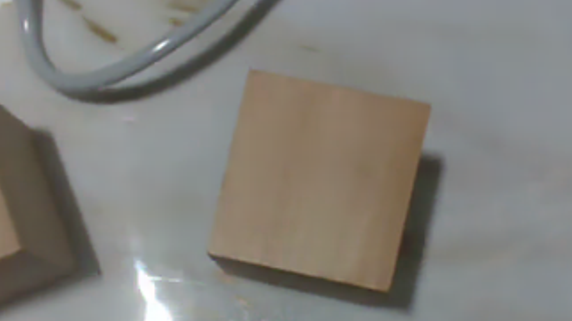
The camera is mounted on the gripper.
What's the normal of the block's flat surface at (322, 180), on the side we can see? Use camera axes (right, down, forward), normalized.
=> x=-0.07, y=-0.22, z=-0.97
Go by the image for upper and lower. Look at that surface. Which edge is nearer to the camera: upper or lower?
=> The lower edge.
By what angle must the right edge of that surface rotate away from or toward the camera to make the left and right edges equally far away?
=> Turn it 2° away from the camera.
